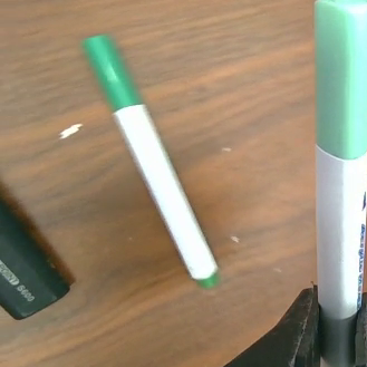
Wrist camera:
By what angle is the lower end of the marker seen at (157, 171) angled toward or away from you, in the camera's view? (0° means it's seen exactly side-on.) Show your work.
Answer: Ends: lower (210, 286); upper (96, 36)
Axis, upper to lower (right, down, forward): x=0.37, y=0.92, z=0.10
Result: 4° away from me.
